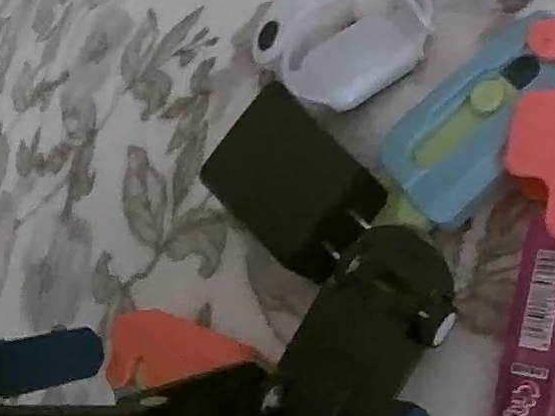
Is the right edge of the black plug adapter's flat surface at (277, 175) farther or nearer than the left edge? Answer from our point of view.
nearer
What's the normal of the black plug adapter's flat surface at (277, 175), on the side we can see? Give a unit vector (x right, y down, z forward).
x=-0.51, y=-0.31, z=-0.80
